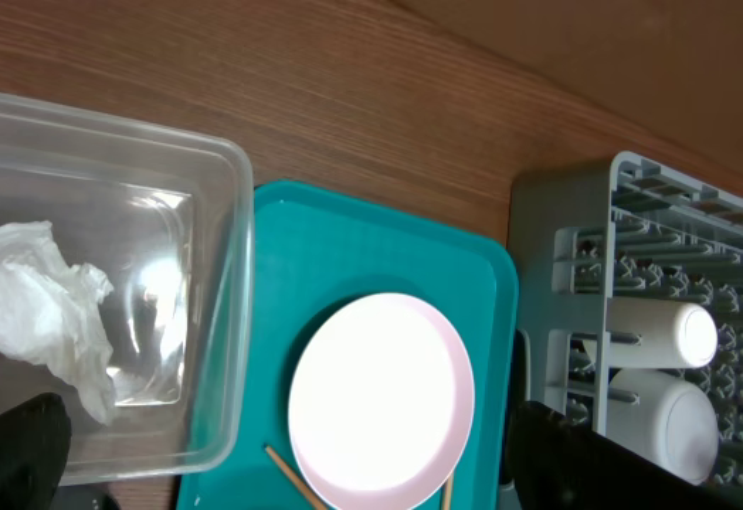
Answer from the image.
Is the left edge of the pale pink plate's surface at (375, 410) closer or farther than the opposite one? Closer
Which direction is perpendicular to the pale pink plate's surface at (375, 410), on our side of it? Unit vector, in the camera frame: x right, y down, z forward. (0.53, -0.06, -0.84)
